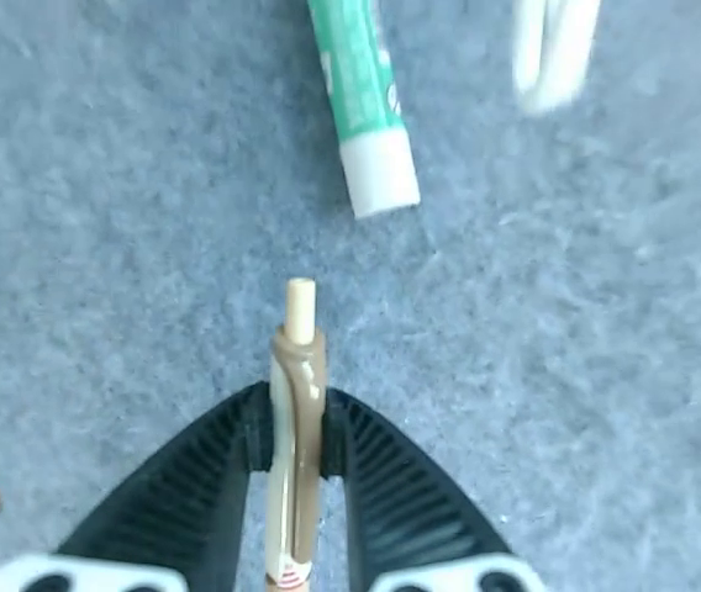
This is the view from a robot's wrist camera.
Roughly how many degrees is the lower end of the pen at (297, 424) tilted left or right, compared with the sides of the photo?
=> left by 3°
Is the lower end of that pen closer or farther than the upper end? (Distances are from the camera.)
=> farther
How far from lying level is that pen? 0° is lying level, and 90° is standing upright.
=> 10°
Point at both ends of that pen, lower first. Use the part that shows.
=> (289, 591) and (304, 278)
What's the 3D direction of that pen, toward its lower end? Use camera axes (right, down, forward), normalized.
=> [-0.06, 0.97, 0.22]
